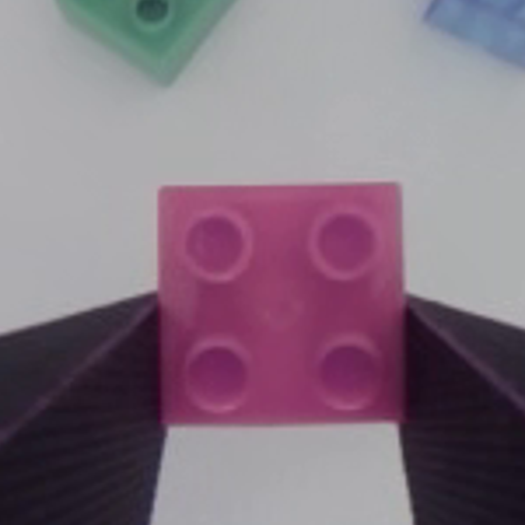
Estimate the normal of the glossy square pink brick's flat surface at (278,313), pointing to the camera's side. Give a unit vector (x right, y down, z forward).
[-0.06, 0.06, -1.00]
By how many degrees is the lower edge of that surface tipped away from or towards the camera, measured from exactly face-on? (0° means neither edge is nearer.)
7° away
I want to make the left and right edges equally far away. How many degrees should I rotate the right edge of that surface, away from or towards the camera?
turn it 2° away from the camera
